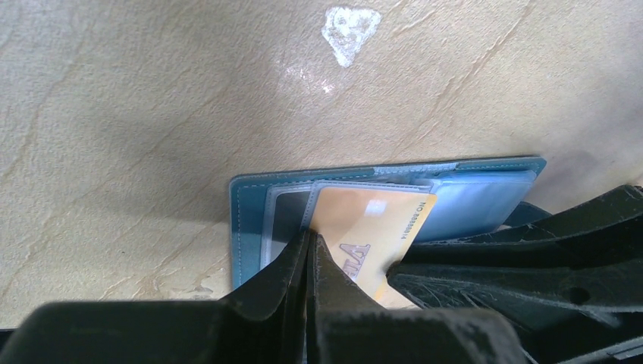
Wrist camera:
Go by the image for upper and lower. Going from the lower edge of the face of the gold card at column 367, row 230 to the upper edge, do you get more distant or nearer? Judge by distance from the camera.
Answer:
Nearer
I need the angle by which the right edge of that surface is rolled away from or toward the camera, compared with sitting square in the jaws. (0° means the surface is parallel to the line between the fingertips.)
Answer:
10° away
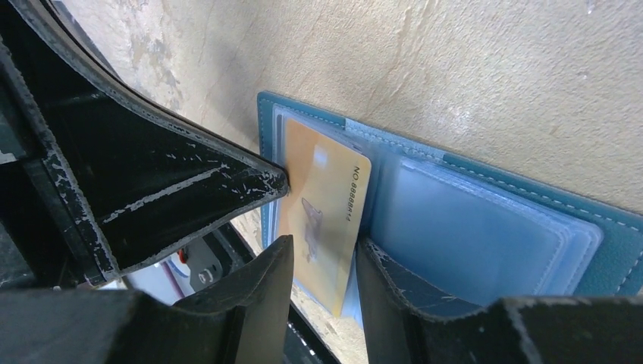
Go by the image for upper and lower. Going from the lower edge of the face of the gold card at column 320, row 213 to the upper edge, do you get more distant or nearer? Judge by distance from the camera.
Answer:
Nearer
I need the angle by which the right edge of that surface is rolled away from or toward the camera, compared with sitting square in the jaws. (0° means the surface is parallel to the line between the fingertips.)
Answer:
42° toward
